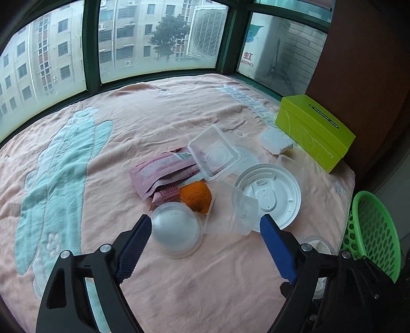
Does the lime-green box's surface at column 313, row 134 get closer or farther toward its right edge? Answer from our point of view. Closer.
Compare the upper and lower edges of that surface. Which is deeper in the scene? Lower.
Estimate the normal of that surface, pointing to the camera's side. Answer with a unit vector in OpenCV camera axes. [-0.85, 0.37, -0.36]
